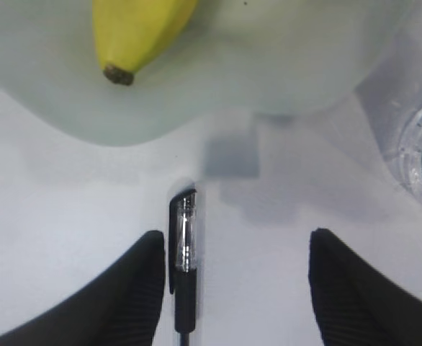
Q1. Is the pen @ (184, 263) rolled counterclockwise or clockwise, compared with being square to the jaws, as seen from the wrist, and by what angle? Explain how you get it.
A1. Ends: upper (181, 190); lower (186, 345)
Axis, lower to upper (right, down, forward): x=-0.03, y=-0.99, z=-0.10
Fingers: x=0.06, y=-0.39, z=0.92
Result: 2 degrees counterclockwise

